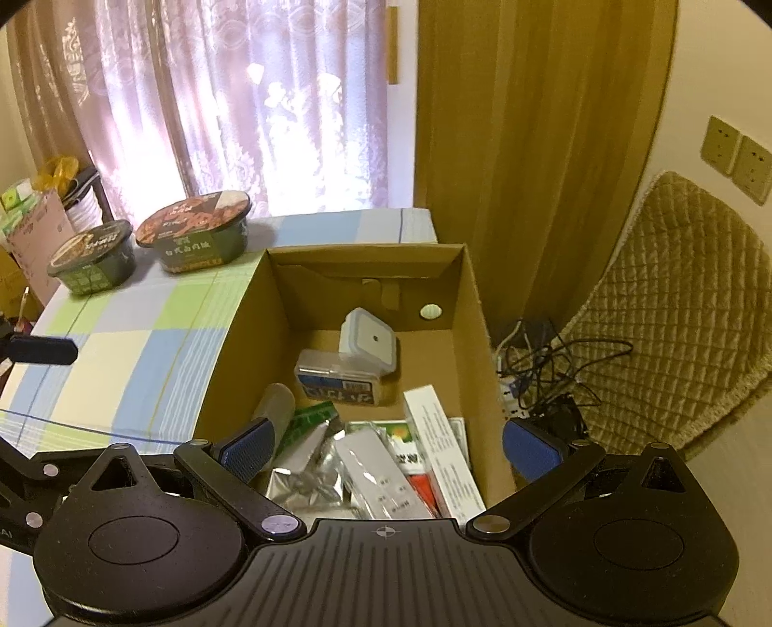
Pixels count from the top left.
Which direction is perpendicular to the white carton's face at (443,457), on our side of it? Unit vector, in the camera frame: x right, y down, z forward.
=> (-0.08, -0.69, -0.71)
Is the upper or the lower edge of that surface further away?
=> Upper
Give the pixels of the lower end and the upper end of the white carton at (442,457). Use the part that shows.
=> (470,525) and (414,388)
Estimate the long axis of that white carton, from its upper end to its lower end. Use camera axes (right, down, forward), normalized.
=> (0.29, 0.68, -0.68)
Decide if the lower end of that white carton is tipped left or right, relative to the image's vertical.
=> Right
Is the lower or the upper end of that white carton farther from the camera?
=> Upper
